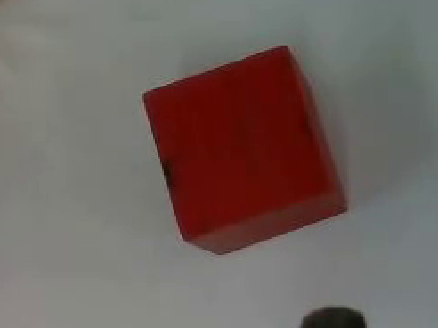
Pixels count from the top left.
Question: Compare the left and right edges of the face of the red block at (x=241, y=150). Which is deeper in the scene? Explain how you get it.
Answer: Normal (right, down, forward): x=-0.23, y=-0.21, z=-0.95
Result: left

